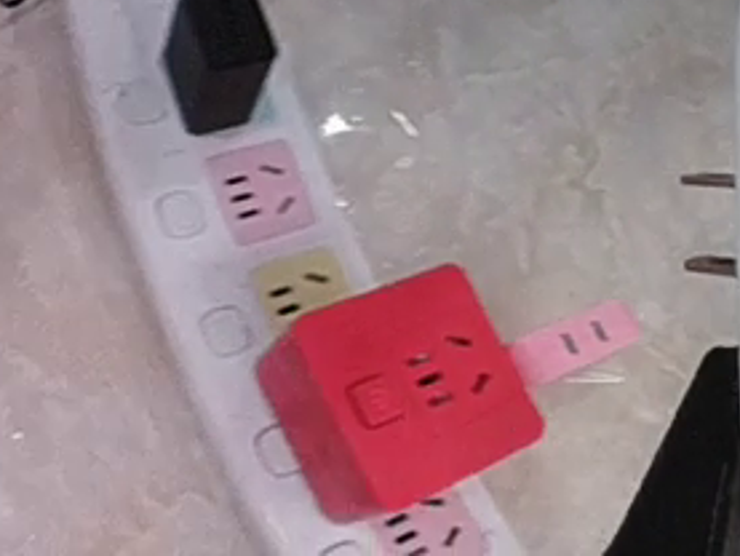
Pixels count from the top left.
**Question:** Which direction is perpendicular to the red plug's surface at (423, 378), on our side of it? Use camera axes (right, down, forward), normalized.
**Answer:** [0.29, -0.30, -0.91]

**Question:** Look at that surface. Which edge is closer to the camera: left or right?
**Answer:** The left edge

